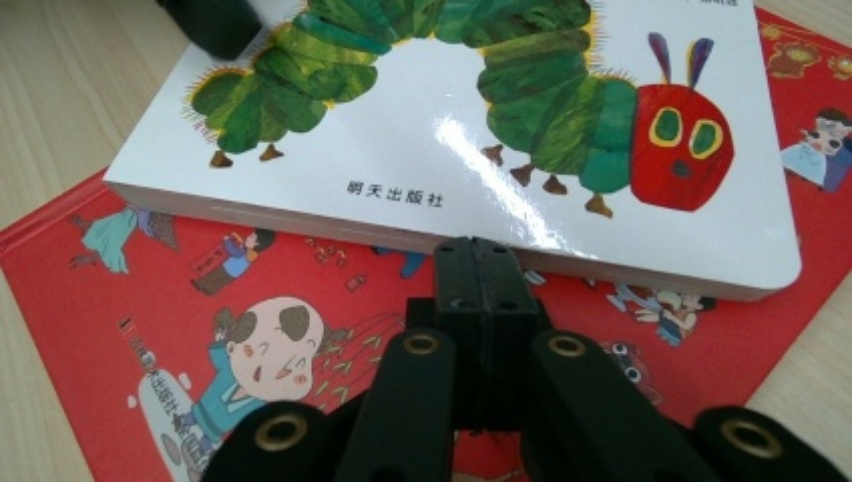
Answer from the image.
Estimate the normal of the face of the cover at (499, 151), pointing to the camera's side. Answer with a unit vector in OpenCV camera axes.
(-0.04, -0.44, -0.90)
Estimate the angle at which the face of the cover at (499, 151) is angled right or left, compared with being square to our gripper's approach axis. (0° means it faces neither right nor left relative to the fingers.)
4° left
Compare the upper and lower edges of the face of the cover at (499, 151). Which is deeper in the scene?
upper
